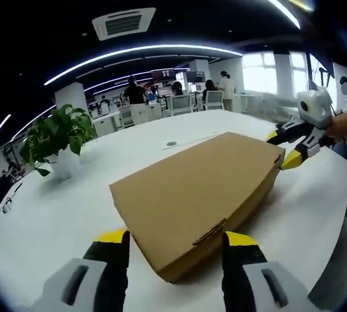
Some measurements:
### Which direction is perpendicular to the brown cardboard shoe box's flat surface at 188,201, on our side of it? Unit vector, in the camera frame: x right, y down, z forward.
[-0.15, -0.87, -0.47]

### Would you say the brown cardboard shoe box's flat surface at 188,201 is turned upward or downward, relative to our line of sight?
Up

